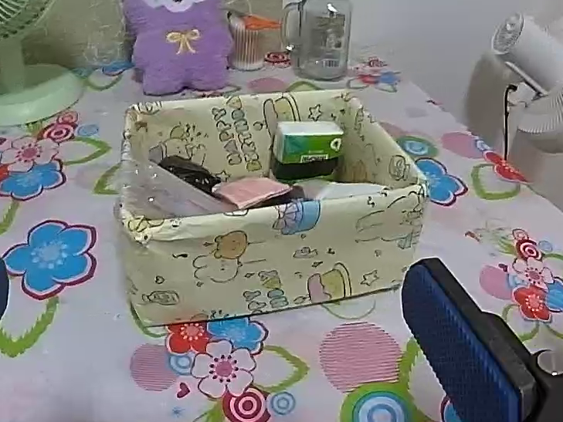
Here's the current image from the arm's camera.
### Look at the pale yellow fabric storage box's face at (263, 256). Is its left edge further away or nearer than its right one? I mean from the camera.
nearer

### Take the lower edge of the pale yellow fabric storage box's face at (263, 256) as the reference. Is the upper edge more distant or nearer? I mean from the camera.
nearer

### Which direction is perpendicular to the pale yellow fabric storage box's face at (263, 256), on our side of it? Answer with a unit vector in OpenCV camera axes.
(0.29, 0.63, -0.72)

